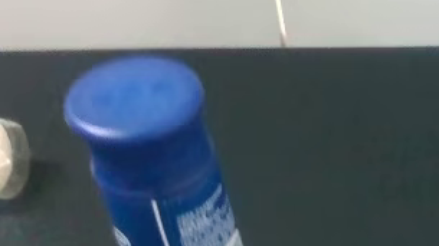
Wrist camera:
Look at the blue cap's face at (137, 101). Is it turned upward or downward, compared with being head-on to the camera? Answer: Up
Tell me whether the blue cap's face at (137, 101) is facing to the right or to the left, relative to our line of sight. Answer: Left
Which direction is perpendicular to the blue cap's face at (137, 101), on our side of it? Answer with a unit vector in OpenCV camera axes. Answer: [-0.15, -0.76, -0.63]
